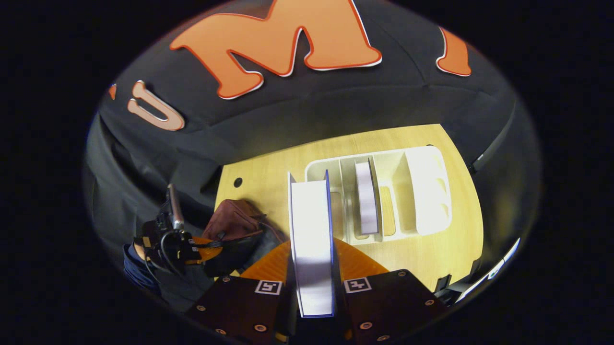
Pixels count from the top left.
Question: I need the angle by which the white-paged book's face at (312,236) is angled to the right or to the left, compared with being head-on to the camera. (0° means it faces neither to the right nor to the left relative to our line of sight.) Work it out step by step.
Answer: Normal (right, down, forward): [-0.08, -0.36, -0.93]
Result: Left by 3 degrees.

